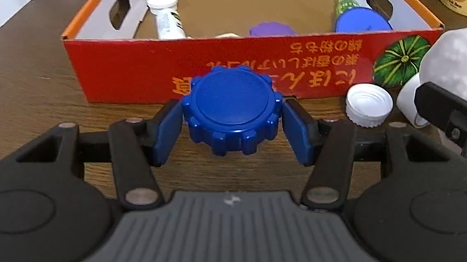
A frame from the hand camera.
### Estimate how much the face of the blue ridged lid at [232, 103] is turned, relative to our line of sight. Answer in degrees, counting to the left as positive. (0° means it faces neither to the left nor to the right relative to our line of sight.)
4

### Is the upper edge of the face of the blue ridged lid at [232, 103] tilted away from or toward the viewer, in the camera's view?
away

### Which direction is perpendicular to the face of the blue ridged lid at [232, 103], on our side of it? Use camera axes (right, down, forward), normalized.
x=-0.05, y=-0.57, z=-0.82

